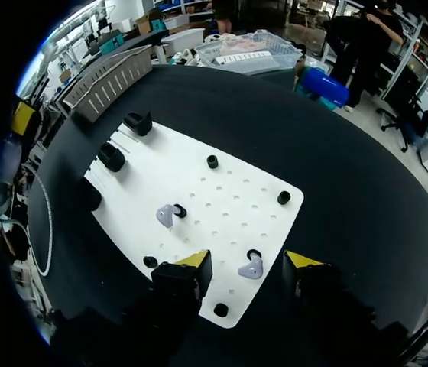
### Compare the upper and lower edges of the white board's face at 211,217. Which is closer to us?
lower

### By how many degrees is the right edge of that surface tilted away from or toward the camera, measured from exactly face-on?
toward by 11 deg

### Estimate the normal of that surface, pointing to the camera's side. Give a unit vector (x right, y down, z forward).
(-0.16, -0.40, -0.90)

